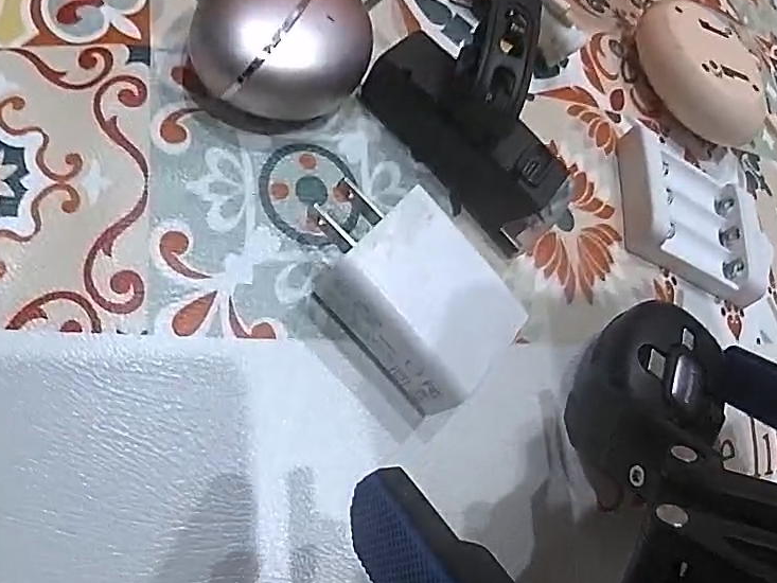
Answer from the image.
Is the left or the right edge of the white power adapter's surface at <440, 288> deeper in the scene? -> the right edge
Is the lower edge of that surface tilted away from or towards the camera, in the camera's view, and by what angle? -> 21° towards the camera
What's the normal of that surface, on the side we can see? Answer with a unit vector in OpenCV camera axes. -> x=0.41, y=-0.31, z=-0.86
